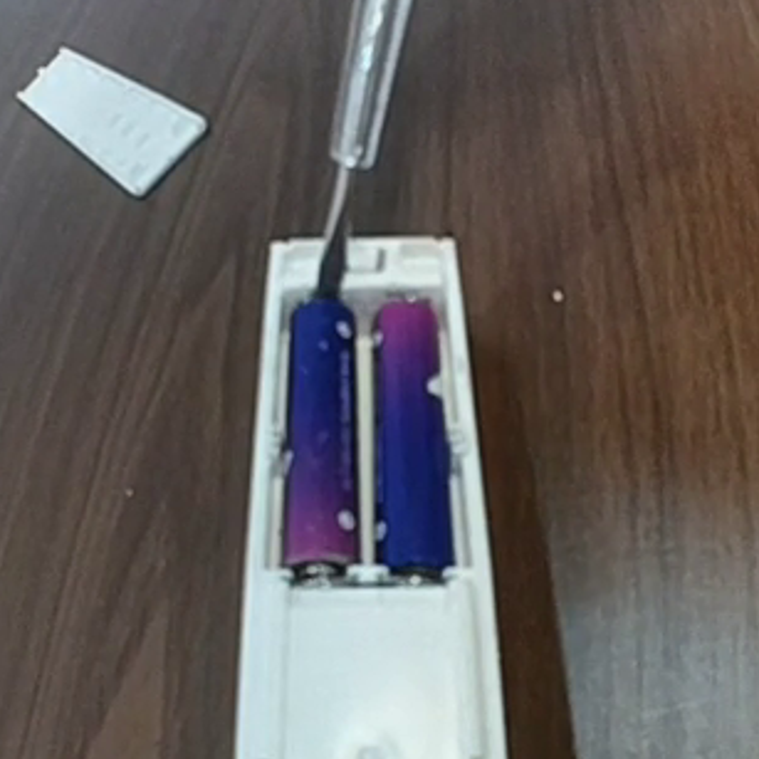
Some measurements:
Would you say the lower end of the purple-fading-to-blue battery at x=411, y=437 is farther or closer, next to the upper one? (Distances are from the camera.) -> closer
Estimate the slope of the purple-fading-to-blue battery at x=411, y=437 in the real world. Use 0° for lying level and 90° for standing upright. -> 4 degrees
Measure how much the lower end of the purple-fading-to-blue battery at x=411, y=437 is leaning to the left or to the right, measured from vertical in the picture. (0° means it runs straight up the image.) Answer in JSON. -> {"direction": "right", "degrees": 2}
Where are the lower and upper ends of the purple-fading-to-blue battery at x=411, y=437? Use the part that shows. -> x=416, y=573 and x=405, y=301
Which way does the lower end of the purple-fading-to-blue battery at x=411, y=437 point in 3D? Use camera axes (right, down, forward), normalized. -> [0.01, 0.79, -0.62]
